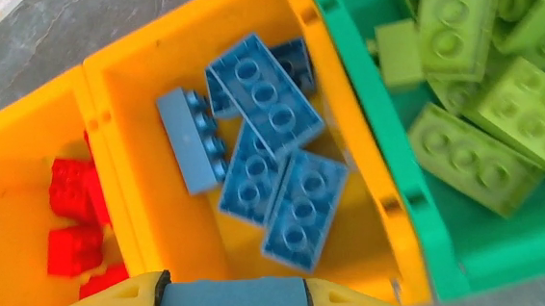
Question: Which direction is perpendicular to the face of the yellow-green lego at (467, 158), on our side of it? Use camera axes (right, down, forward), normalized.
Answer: [-0.24, -0.01, -0.97]

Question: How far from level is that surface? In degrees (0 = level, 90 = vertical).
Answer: 2°.

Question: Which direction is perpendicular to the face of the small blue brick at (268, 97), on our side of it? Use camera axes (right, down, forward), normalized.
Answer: [-0.11, -0.11, -0.99]

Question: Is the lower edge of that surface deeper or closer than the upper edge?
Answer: Closer.

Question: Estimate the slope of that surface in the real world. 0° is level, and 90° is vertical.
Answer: 8°.

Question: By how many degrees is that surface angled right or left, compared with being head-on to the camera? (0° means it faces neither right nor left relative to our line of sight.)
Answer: Left by 7°.

